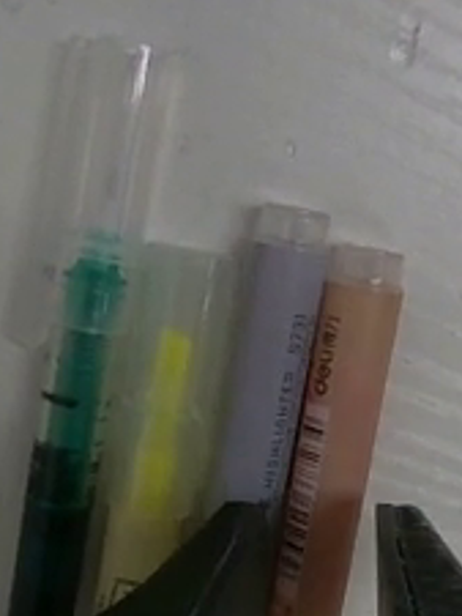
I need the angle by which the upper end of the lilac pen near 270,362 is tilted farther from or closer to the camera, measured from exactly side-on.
3 deg closer
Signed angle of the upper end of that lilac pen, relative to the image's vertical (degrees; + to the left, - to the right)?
-10
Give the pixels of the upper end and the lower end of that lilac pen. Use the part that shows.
298,208 and 242,516
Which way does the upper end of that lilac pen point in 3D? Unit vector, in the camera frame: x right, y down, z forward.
x=0.18, y=-0.98, z=0.00
